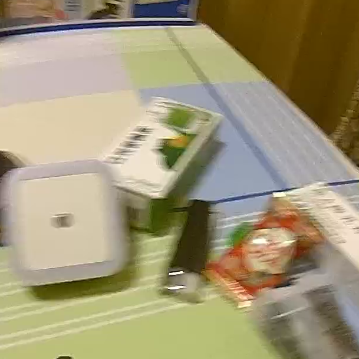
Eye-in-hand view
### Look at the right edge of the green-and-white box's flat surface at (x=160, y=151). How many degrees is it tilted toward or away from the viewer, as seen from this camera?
9° away

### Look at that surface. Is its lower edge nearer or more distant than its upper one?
nearer

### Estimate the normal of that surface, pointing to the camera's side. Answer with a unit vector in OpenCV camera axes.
[0.12, -0.77, -0.63]

